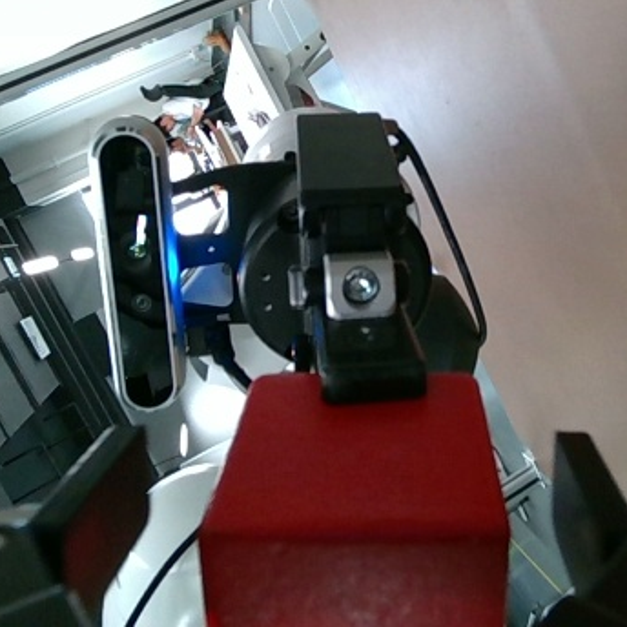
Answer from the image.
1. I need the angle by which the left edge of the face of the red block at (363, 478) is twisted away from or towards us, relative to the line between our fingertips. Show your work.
Normal (right, down, forward): [-0.08, -0.87, -0.49]
Line between the fingertips: [0.99, 0.00, -0.12]
Result: Away by 1°.
